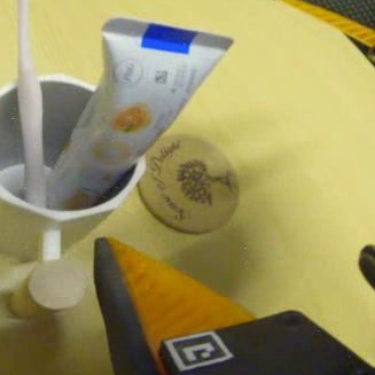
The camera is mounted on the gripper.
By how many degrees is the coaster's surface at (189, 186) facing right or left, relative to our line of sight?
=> right by 31 degrees
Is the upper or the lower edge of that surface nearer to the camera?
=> the lower edge
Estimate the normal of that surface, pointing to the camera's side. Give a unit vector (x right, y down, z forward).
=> x=0.48, y=-0.36, z=-0.80
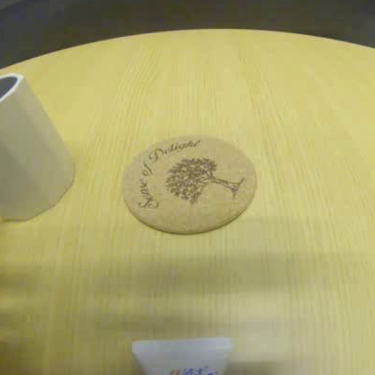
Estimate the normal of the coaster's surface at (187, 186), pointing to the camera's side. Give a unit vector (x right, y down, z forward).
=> x=-0.07, y=-0.64, z=-0.77
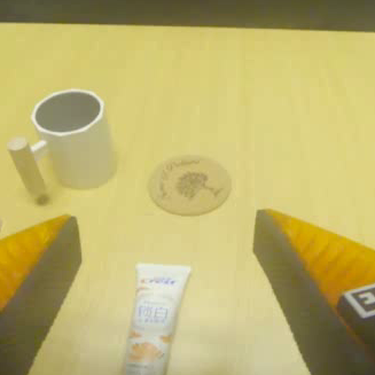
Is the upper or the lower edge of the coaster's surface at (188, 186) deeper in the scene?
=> the upper edge
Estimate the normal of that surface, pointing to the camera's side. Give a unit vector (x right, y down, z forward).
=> x=0.00, y=-0.57, z=-0.82
